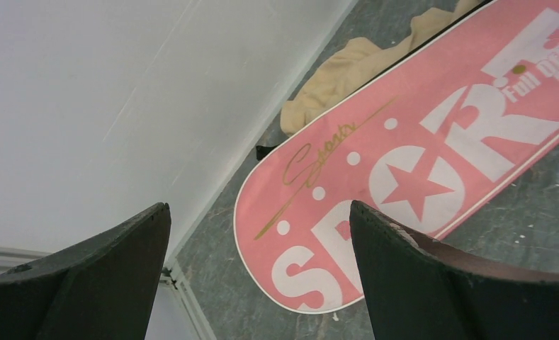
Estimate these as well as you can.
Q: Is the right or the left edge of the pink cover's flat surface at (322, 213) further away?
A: left
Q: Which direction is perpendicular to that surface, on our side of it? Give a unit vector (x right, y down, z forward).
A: x=-0.48, y=-0.23, z=-0.85
